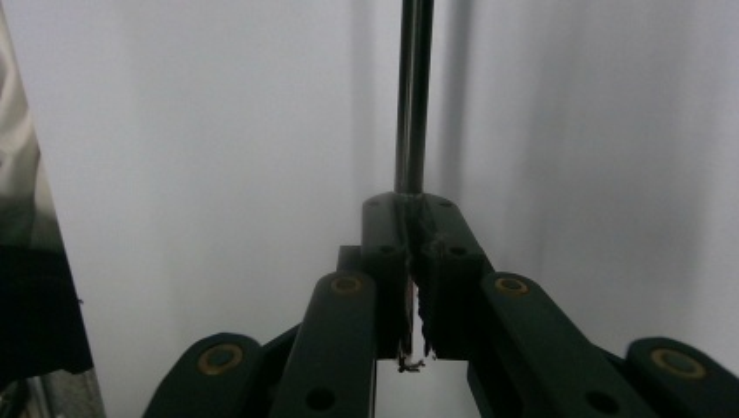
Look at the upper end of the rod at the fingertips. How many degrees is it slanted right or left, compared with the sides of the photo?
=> Right by 2°.
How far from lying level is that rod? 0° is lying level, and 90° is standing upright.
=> 6°.
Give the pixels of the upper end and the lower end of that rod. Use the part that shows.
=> x=416, y=0 and x=410, y=194
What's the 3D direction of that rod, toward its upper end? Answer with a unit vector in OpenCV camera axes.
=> [0.00, -0.95, -0.32]
